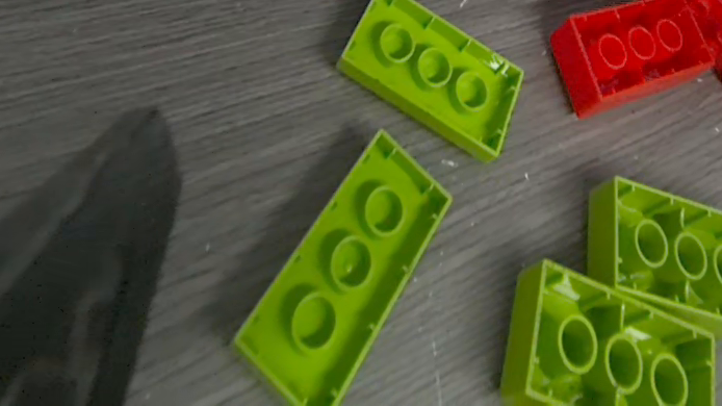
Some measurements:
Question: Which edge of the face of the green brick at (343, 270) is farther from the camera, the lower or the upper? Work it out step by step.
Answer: Normal (right, down, forward): x=0.27, y=-0.21, z=-0.94
Result: Upper.

